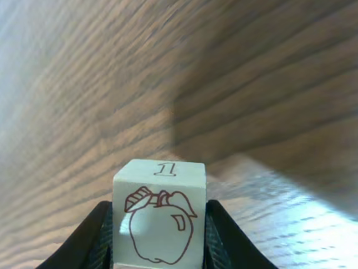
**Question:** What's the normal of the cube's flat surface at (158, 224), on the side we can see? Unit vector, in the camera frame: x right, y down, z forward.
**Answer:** x=-0.08, y=0.09, z=-0.99

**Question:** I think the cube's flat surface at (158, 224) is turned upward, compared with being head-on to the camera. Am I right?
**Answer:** no

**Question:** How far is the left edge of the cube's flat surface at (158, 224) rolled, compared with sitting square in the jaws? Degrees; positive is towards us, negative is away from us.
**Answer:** -10

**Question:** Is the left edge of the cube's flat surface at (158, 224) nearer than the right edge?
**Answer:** no

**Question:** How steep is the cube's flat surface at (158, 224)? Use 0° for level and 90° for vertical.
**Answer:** 28°

